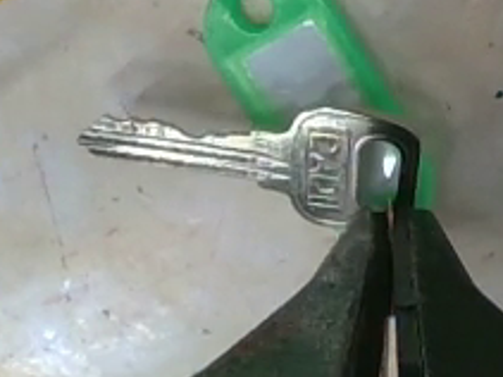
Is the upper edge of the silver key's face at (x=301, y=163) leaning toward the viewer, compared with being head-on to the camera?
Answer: yes
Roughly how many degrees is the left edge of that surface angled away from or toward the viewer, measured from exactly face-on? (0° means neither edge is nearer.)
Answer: 20° away
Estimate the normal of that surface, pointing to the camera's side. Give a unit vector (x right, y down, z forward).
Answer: (-0.36, 0.34, -0.87)
